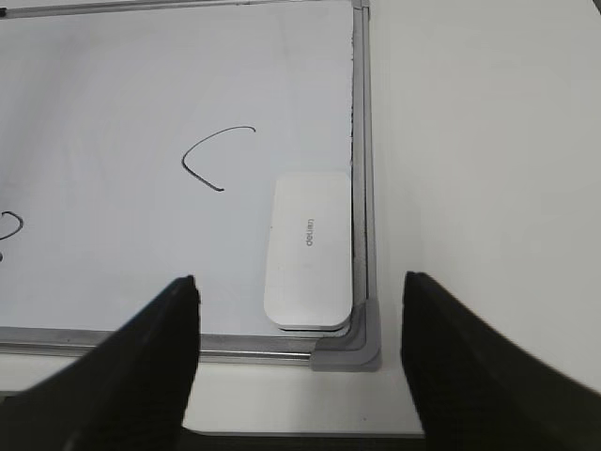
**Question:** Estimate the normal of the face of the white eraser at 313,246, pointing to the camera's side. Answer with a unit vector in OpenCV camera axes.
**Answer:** [-0.15, -0.54, -0.83]

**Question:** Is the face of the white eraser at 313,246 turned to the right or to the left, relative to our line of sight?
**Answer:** Left

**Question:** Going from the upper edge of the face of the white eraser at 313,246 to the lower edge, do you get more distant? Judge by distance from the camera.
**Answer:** Nope

